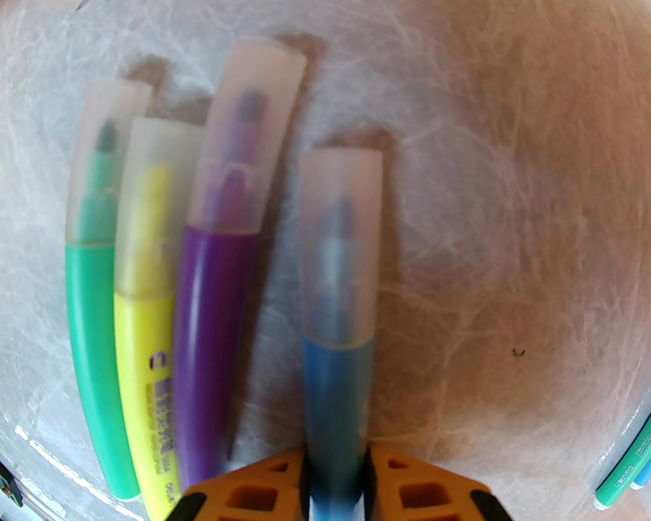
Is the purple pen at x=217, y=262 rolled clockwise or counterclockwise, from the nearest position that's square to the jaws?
CW
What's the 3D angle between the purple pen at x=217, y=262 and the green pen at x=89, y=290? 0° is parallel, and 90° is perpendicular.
2°
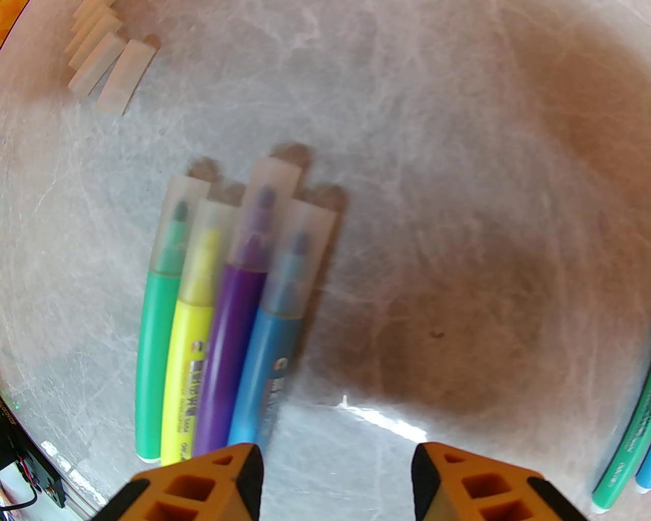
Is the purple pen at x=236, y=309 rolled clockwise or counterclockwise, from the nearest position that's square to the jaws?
CW
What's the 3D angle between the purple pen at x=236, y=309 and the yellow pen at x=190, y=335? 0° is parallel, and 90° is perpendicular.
3°
